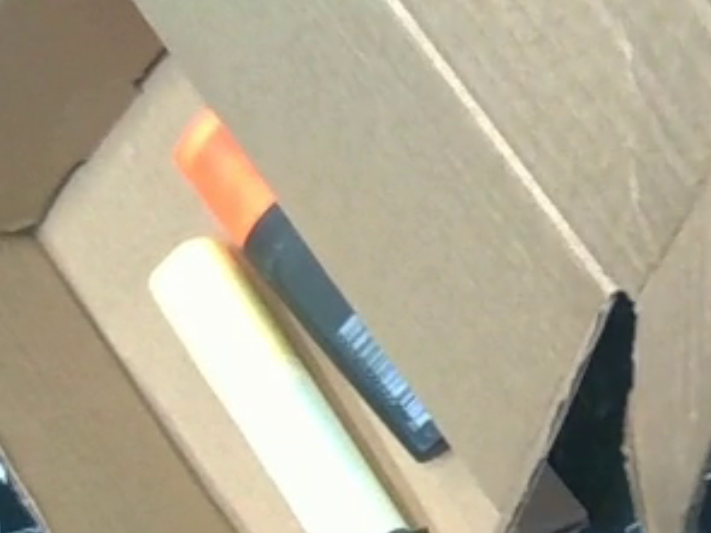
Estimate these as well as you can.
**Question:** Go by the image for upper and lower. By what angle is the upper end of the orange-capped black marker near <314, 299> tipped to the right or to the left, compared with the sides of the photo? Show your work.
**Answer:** Ends: upper <182, 126>; lower <435, 456>
Result: Left by 38°.

